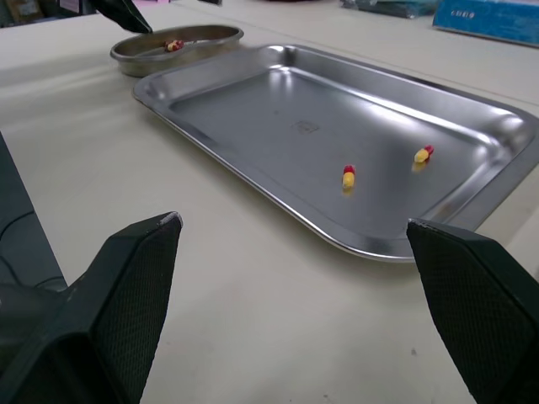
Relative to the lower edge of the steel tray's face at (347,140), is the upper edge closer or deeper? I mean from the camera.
Deeper
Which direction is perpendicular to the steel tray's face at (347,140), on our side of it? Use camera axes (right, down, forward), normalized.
[-0.04, -0.76, -0.65]
